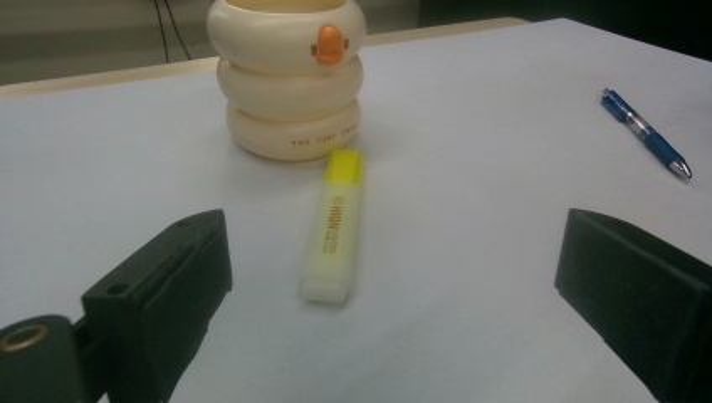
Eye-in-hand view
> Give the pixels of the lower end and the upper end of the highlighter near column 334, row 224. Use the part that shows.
column 321, row 303 and column 347, row 148
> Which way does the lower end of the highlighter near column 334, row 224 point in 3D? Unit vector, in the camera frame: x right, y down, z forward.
x=-0.08, y=0.67, z=-0.73
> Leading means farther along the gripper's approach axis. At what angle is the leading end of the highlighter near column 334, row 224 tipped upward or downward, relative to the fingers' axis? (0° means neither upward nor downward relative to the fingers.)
25° up.
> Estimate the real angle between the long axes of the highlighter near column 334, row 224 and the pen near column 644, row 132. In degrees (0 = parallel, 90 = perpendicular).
2°.
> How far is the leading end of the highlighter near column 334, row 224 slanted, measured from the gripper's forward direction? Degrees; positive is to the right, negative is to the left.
5
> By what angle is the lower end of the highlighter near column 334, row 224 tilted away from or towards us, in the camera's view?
46° towards.
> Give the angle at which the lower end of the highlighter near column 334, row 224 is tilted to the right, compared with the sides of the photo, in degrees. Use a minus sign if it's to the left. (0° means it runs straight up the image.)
-10
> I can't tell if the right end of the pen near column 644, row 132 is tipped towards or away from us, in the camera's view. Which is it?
Towards.
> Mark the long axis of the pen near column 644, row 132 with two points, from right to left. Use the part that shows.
column 691, row 176 and column 602, row 92
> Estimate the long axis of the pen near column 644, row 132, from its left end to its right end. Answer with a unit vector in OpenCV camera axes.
x=-0.07, y=0.65, z=-0.76
